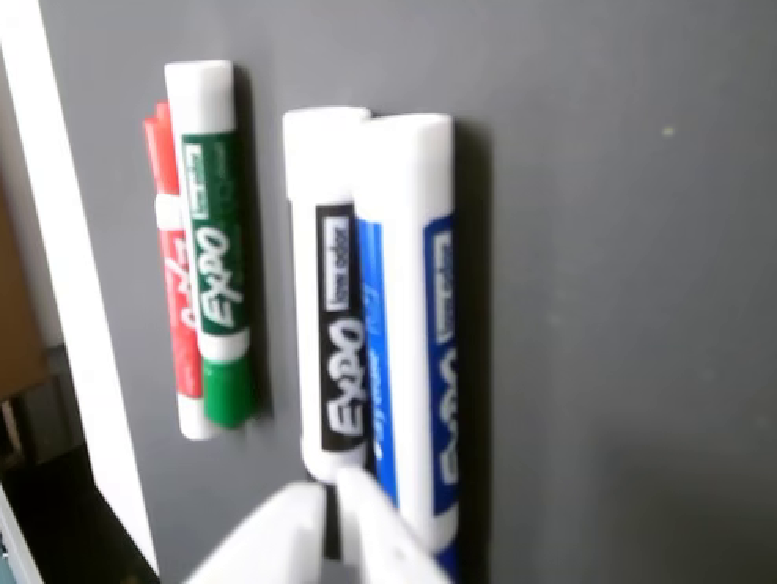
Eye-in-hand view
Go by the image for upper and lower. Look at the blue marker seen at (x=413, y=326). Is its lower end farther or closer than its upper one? farther
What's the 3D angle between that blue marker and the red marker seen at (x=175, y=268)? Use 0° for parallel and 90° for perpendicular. 4 deg
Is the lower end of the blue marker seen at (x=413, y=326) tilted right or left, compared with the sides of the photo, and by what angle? 3 deg right
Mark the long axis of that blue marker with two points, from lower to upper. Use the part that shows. (x=428, y=576) and (x=400, y=115)
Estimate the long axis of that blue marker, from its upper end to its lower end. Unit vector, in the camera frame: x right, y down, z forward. (0.05, 0.91, 0.42)
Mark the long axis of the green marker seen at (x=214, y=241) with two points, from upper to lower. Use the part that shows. (x=195, y=61) and (x=232, y=426)
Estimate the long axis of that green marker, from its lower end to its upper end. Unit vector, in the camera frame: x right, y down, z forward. (0.02, -0.89, -0.46)
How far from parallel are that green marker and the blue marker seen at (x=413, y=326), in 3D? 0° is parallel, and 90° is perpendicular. 5 deg
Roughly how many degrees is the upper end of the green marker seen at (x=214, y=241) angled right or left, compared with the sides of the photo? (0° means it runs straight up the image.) 6 deg left
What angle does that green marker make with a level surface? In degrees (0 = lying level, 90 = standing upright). 1 deg
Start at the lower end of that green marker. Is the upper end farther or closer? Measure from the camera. closer
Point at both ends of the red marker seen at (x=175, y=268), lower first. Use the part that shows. (x=196, y=440) and (x=155, y=103)
